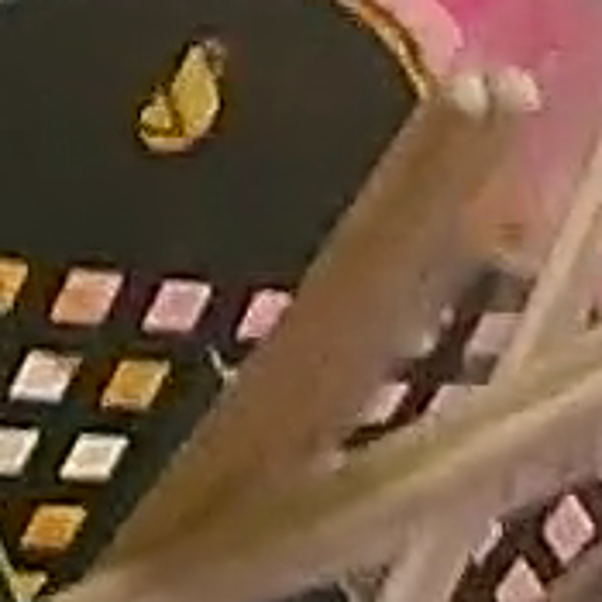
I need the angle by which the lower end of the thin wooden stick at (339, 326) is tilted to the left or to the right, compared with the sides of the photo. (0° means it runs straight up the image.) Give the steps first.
Ends: lower (155, 575); upper (512, 69)
Result: left by 35 degrees
